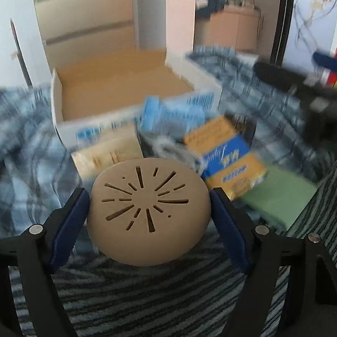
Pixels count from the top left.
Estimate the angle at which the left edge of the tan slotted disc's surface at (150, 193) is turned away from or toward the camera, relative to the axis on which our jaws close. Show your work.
Normal (right, down, forward): [-0.05, -0.71, -0.71]
Line between the fingertips: [0.99, 0.00, 0.11]
Result: Away by 7°.
